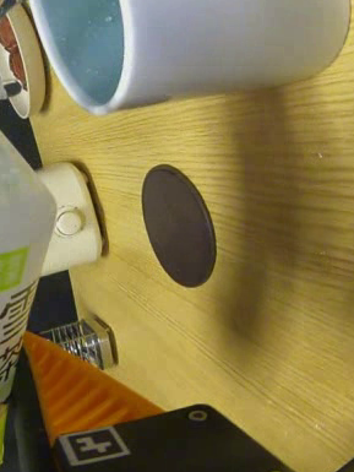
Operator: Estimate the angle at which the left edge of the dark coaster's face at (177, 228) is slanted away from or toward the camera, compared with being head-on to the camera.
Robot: 61 degrees away from the camera
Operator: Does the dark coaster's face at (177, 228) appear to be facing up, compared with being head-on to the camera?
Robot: no
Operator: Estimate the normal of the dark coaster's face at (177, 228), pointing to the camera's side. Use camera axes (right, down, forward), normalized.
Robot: (-0.84, 0.27, -0.47)
